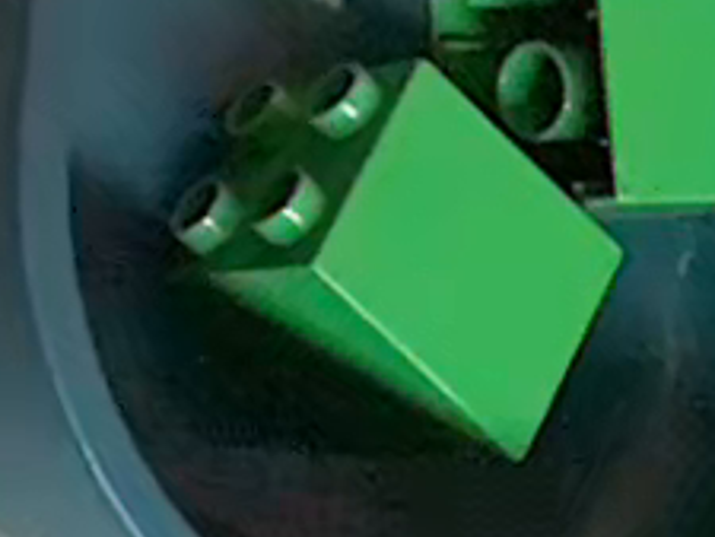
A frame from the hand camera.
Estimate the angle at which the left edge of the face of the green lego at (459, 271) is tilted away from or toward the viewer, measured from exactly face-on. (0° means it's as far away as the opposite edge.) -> 42 degrees toward
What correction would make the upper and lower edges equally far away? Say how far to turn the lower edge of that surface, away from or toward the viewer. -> turn it 4 degrees away from the viewer
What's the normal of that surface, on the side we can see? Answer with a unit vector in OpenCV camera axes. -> x=0.64, y=-0.05, z=-0.77
